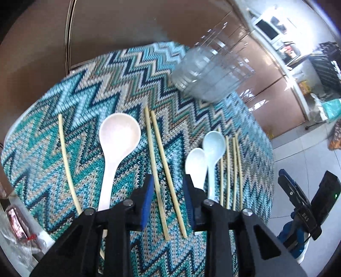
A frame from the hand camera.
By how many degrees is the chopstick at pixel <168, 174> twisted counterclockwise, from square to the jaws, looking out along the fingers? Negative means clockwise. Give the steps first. Ends: upper <151, 110>; lower <185, 238>
Axis, lower to upper (right, down, forward): [-0.26, -0.92, 0.29]
Fingers: [-0.02, -0.23, 0.97]
Result: 17
